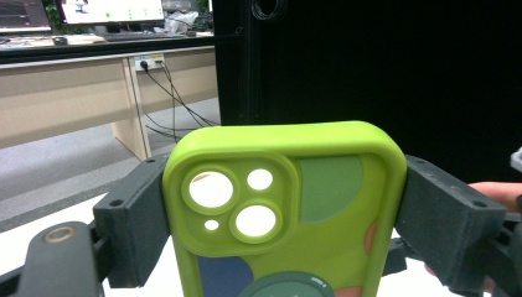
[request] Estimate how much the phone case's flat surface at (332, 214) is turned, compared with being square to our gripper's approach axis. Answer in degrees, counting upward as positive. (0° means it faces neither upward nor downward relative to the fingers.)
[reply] -2
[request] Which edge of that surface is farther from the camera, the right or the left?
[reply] the right edge
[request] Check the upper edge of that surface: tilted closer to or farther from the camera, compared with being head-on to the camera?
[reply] closer to the camera
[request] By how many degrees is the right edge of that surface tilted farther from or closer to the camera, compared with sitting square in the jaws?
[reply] farther from the camera by 4 degrees
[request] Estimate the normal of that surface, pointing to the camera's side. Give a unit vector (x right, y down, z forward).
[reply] x=0.07, y=0.33, z=-0.94
